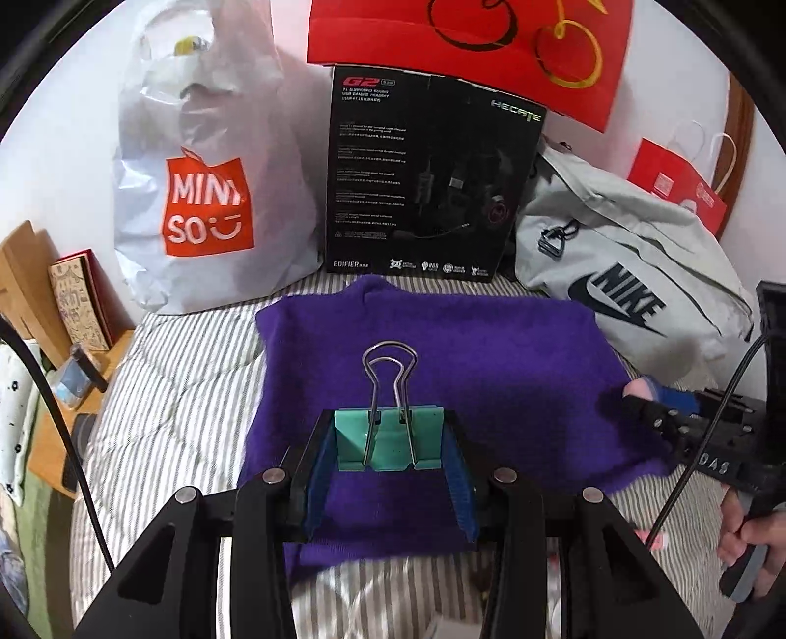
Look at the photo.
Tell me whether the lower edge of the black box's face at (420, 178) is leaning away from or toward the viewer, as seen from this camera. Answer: Away.
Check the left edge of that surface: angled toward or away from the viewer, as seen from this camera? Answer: Toward.
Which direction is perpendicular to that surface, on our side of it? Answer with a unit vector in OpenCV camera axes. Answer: [0.09, 0.69, -0.71]
